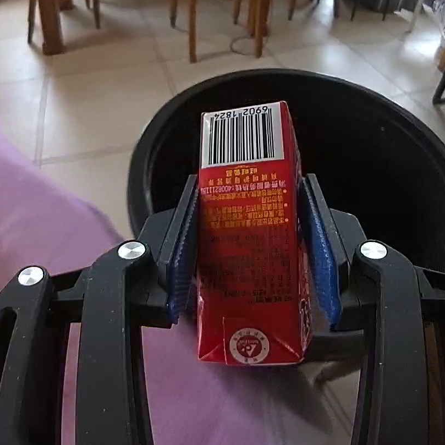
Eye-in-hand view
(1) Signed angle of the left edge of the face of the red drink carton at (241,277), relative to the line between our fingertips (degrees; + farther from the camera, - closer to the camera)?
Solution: 13
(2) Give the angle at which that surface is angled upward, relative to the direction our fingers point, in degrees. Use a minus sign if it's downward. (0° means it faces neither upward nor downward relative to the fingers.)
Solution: 42
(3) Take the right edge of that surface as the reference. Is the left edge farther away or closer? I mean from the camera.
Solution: Farther away.
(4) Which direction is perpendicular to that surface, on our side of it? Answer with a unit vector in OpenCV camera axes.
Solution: x=-0.28, y=-0.13, z=-0.95
